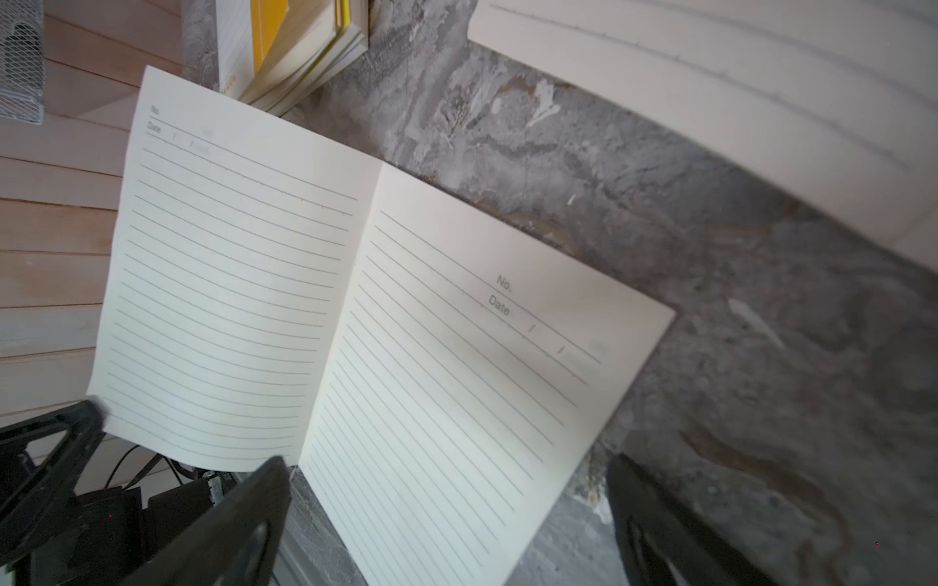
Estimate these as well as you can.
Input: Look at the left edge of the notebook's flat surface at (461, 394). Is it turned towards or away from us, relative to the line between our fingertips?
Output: Away.
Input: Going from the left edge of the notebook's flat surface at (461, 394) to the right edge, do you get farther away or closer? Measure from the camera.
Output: Closer.
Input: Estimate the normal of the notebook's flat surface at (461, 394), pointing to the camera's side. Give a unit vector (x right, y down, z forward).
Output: (-0.61, 0.04, -0.79)
